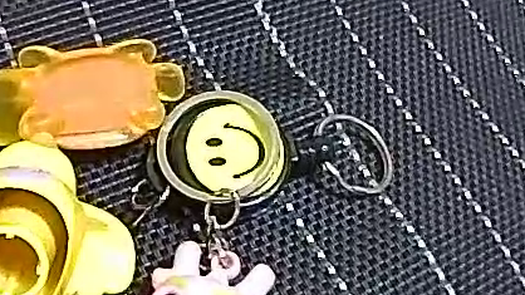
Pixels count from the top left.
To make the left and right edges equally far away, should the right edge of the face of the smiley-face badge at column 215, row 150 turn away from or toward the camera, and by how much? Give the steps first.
Normal (right, down, forward): x=0.06, y=-0.42, z=-0.91
Result: 0 deg
